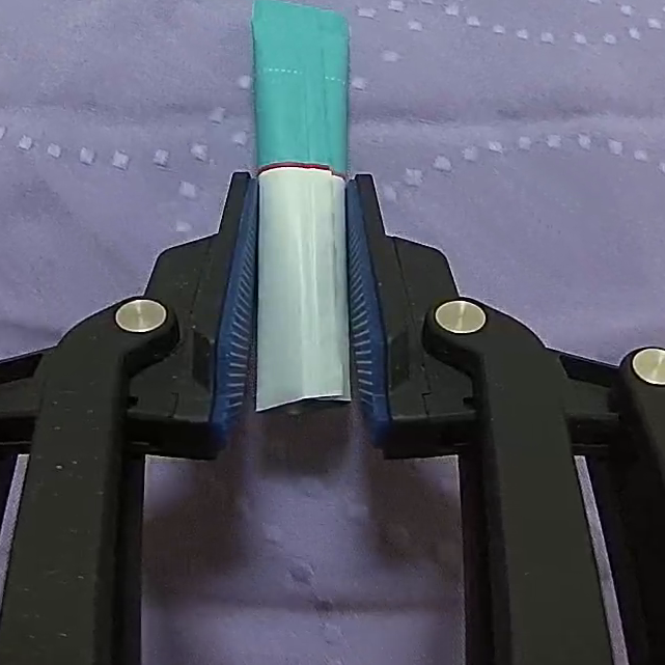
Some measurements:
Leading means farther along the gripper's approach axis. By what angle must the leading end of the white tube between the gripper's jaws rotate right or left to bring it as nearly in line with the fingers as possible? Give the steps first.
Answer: Ends: upper <301, 166>; lower <303, 411>
Axis, lower to upper (right, down, forward): x=-0.03, y=-0.97, z=0.23
Fingers: x=-0.04, y=-0.66, z=0.75
Result: turn it right by 1°
